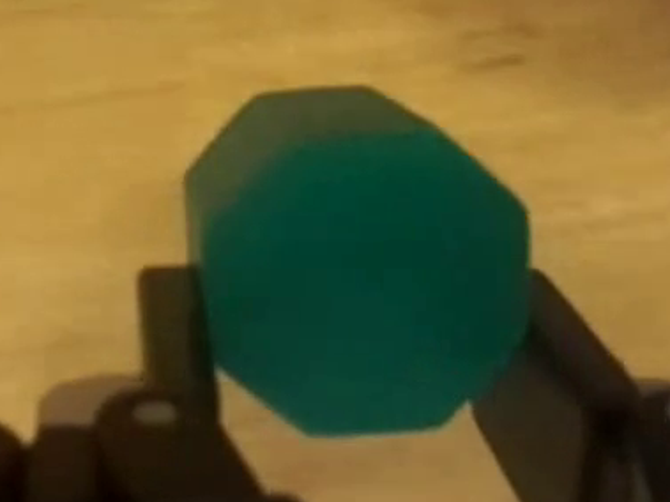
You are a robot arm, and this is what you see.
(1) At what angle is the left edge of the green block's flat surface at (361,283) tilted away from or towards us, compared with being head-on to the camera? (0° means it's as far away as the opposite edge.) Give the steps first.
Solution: Normal (right, down, forward): x=0.17, y=0.32, z=-0.93
Result: towards by 12°
